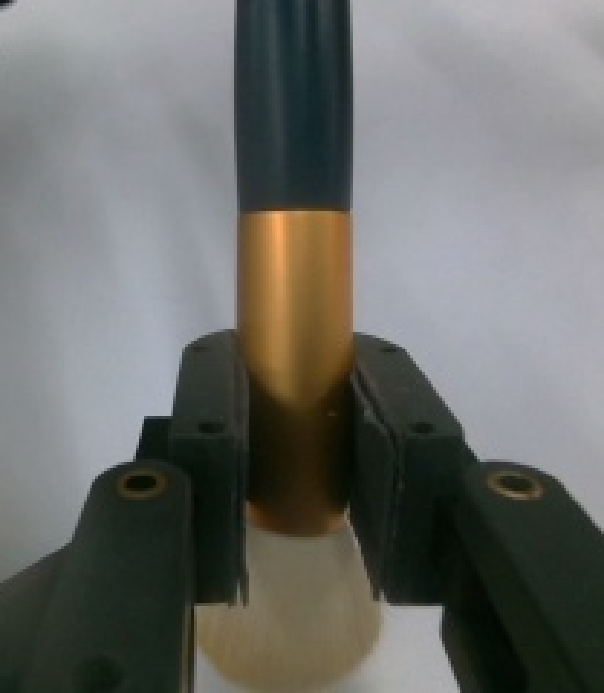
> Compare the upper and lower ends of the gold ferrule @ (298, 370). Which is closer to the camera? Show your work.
Ends: upper (289, 210); lower (306, 532)
Axis, lower to upper (right, down, forward): (-0.05, -0.96, -0.27)
Result: upper
